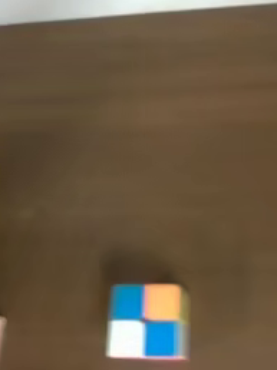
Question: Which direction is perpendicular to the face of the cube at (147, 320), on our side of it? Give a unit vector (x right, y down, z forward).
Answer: x=-0.22, y=-0.35, z=-0.91

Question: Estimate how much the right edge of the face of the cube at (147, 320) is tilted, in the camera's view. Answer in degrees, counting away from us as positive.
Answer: -12

